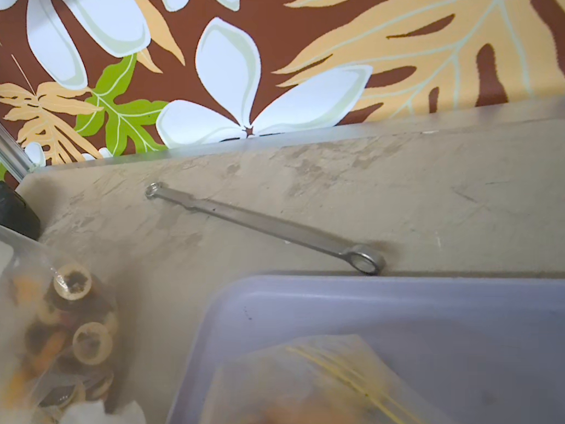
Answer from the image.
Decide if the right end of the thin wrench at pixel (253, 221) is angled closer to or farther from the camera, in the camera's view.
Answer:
closer
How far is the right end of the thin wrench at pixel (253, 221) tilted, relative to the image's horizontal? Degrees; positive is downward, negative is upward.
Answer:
17
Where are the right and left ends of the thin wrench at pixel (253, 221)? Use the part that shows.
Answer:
(386, 262) and (146, 187)
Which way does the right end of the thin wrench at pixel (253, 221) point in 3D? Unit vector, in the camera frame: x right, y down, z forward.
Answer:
x=0.78, y=0.25, z=-0.58
